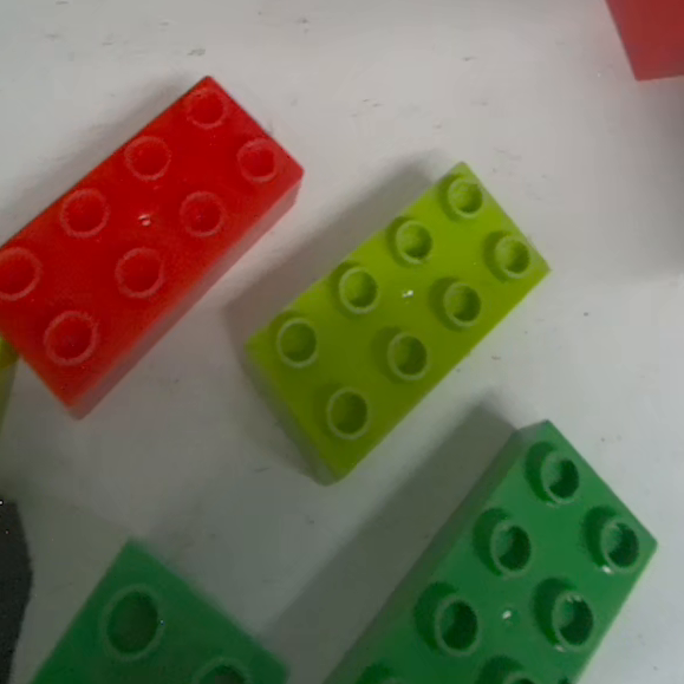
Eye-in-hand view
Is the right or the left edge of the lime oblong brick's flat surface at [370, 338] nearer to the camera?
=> The left edge
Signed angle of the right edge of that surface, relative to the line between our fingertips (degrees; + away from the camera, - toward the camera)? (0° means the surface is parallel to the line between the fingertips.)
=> 16
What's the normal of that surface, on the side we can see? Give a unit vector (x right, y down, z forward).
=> x=0.18, y=-0.16, z=-0.97
